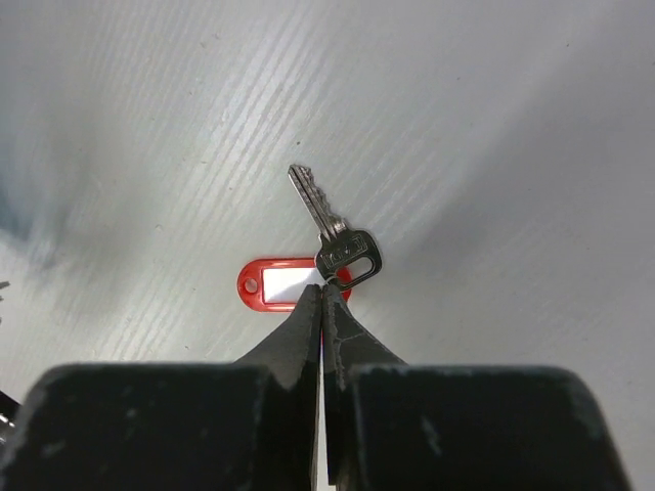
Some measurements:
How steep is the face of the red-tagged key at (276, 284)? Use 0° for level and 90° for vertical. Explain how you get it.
Normal (right, down, forward): [-0.20, 0.29, -0.94]
Up: [-0.20, 0.30, -0.93]
Result: 1°
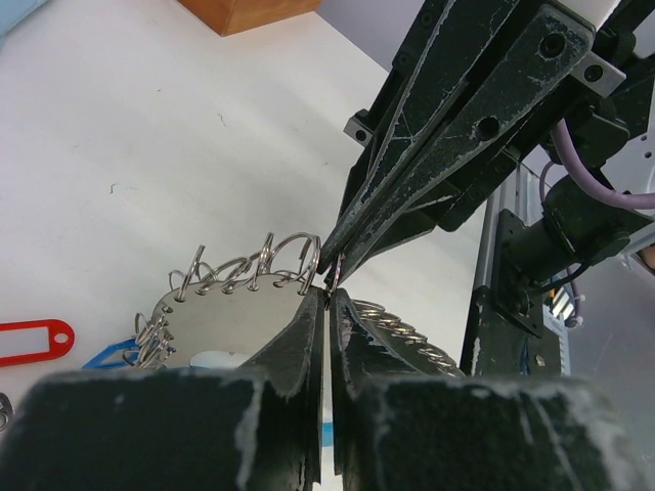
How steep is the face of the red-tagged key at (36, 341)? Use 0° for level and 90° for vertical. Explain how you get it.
Normal (right, down, forward): [0.52, -0.55, -0.65]
Up: [0.49, -0.54, -0.68]
Result: 2°
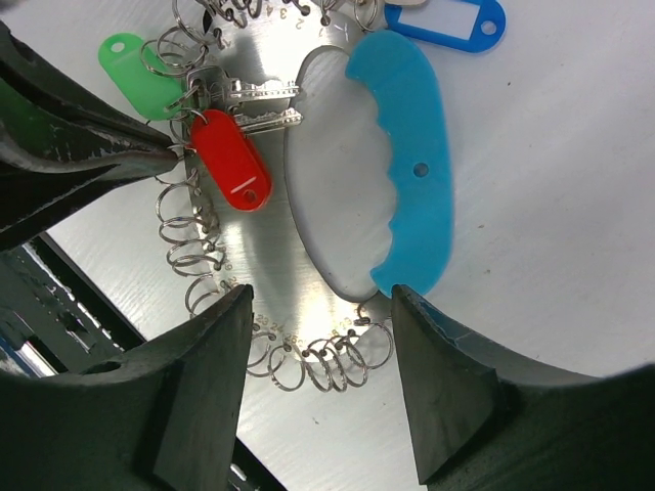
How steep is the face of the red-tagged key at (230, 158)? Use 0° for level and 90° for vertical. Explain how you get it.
Normal (right, down, forward): [-0.14, 0.15, -0.98]
Up: [-0.20, 0.20, -0.96]
Result: 5°
